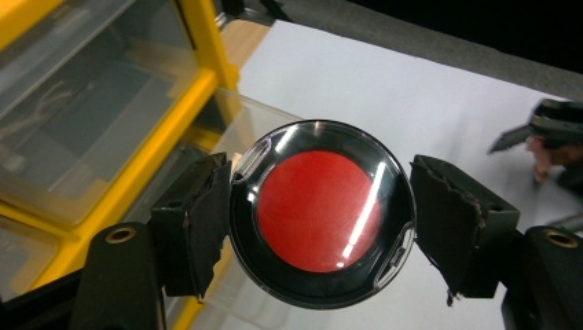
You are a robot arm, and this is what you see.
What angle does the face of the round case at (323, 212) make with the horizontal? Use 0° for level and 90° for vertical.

10°

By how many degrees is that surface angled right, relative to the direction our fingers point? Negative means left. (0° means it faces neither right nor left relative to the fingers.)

0

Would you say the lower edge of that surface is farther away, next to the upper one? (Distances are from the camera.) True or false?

False

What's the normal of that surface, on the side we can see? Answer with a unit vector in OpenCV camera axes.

[0.00, -0.32, -0.95]

